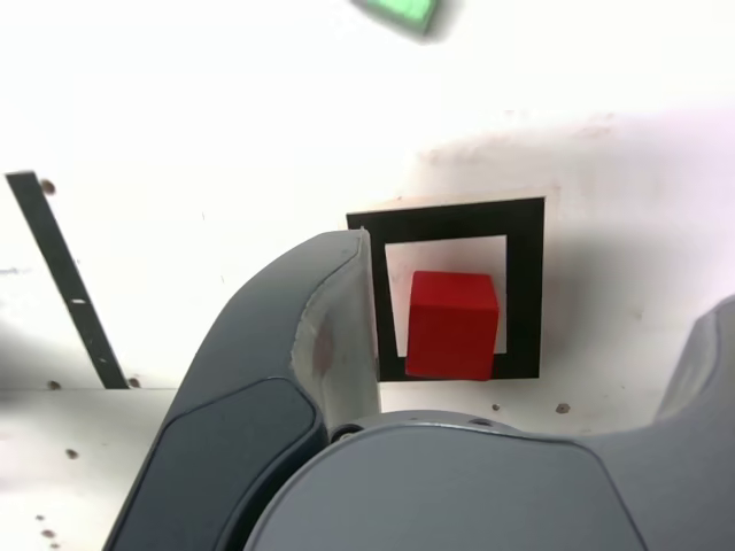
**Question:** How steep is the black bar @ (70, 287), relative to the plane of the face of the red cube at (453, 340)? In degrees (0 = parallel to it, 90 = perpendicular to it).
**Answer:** 2°

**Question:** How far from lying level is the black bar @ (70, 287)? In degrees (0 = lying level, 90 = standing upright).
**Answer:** 0°

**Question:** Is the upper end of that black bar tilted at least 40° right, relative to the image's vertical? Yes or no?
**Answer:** no

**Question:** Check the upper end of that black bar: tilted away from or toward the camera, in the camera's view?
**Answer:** toward

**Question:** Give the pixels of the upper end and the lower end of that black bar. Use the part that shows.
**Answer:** (19, 172) and (117, 392)

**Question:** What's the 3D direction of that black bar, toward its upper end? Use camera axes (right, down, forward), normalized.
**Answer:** x=-0.14, y=-0.91, z=-0.40

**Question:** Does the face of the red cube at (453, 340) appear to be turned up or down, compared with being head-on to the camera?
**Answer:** down

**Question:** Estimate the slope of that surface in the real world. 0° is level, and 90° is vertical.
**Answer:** 3°

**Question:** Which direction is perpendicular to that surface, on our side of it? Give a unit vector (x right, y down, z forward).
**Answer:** x=-0.16, y=0.38, z=-0.91

